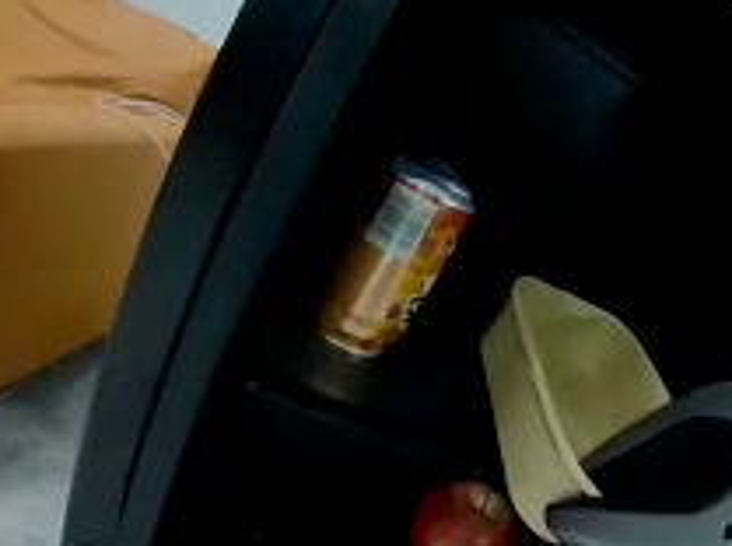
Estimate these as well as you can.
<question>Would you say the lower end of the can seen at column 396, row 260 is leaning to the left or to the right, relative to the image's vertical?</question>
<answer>to the left</answer>
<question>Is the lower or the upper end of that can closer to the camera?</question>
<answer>the upper end</answer>
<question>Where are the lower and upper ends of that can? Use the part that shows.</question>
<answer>column 344, row 350 and column 450, row 171</answer>
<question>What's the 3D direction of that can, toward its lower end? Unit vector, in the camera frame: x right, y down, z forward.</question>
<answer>(-0.46, 0.82, 0.33)</answer>
